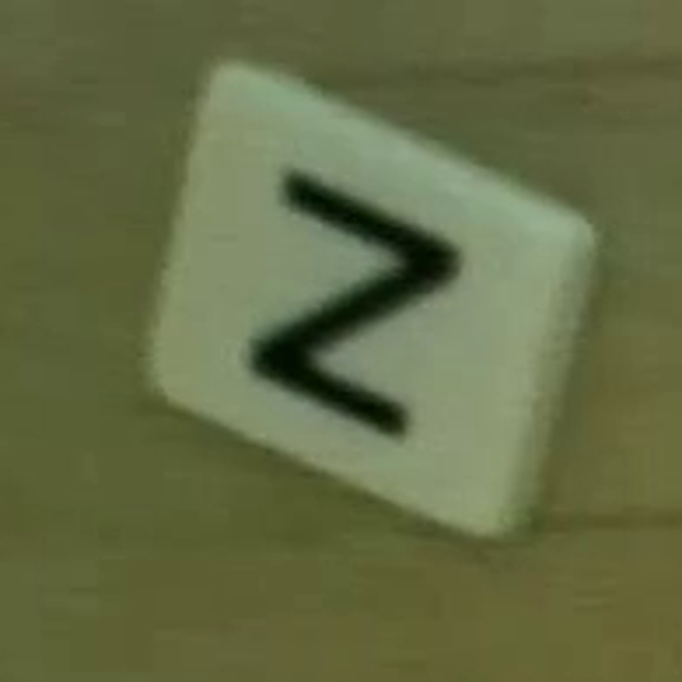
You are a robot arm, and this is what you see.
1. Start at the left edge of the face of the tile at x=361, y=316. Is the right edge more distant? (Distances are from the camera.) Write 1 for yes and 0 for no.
0
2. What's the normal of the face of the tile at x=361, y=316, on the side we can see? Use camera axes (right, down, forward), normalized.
x=-0.54, y=0.08, z=-0.84
